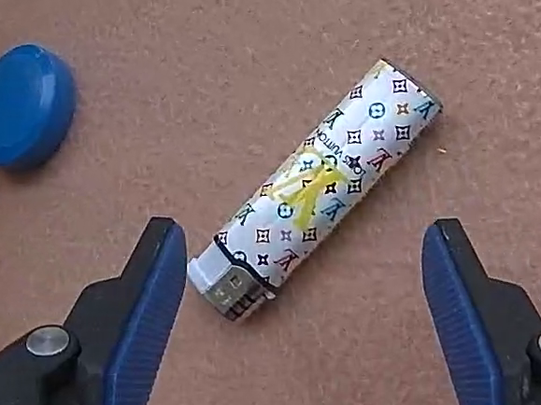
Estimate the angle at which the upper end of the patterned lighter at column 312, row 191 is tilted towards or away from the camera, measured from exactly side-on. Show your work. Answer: Ends: upper column 417, row 79; lower column 205, row 300
Axis, lower to upper (right, down, forward): [0.68, -0.71, -0.18]
Result: Towards the camera by 7 deg.
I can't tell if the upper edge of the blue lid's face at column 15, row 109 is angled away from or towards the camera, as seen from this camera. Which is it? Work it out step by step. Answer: Normal (right, down, forward): [-0.38, -0.17, -0.91]
Result: Away from the camera.
